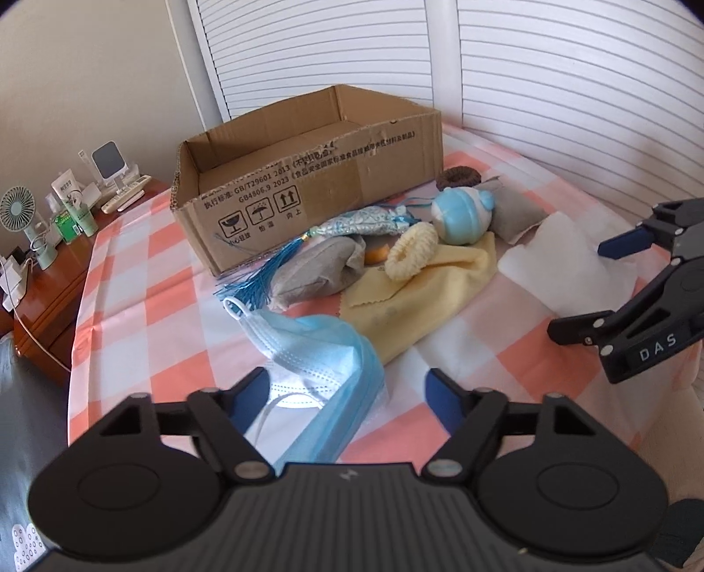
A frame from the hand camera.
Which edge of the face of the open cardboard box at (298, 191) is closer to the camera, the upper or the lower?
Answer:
Upper.
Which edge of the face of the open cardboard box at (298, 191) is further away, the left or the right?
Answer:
Right.
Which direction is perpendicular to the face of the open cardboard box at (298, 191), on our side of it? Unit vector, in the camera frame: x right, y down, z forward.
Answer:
(0.46, 0.61, -0.65)
